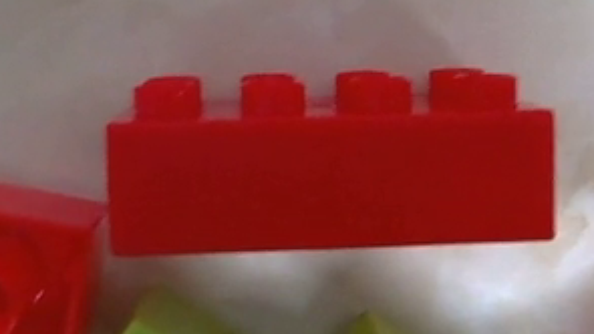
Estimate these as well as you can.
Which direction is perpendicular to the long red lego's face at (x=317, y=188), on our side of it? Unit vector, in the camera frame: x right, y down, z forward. [0.08, 0.17, -0.98]
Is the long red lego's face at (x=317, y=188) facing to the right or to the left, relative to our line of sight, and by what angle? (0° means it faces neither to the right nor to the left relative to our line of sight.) Right by 6°
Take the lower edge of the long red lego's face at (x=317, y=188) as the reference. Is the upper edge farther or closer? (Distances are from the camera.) Closer
